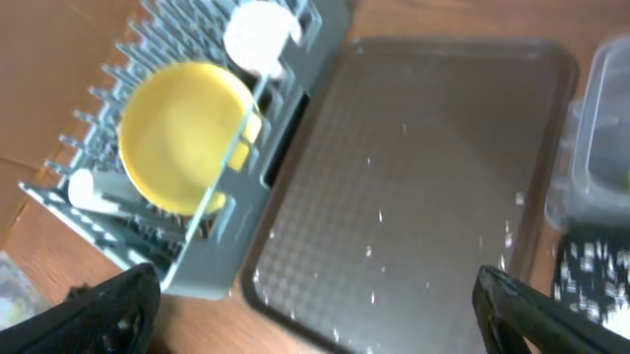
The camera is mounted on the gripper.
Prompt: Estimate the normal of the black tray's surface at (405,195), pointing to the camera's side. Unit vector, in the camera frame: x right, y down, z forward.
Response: (-0.42, -0.34, -0.84)

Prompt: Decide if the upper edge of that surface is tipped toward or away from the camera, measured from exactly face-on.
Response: away

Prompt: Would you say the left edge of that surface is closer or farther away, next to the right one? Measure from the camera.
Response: farther away

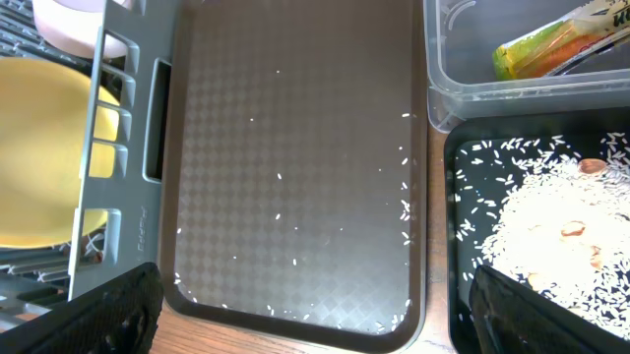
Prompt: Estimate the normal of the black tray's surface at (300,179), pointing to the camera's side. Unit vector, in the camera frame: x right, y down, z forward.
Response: (-0.35, -0.09, -0.93)

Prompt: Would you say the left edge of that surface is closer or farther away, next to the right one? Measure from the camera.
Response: farther away

